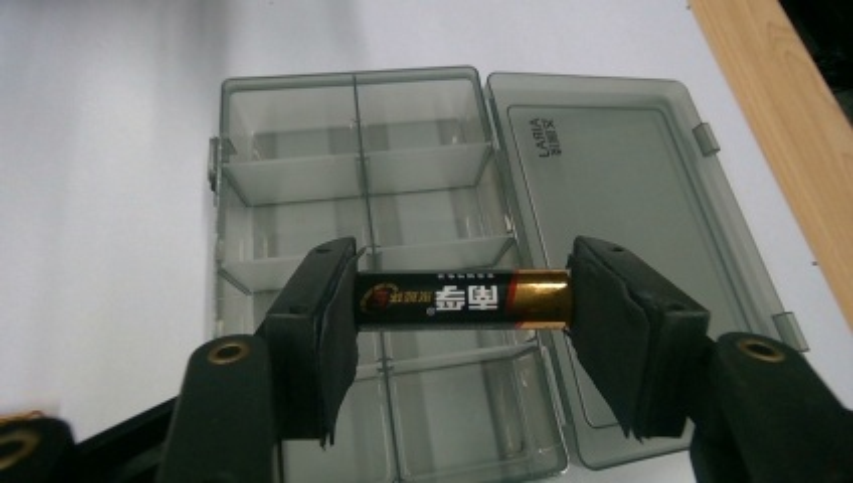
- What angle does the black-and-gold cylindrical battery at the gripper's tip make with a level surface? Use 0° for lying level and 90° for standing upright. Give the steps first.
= Ends: right (570,299); left (354,302)
Axis, left to right (right, down, forward): x=1.00, y=-0.01, z=0.02
Up: x=0.08, y=-0.36, z=-0.93
Result: 4°.
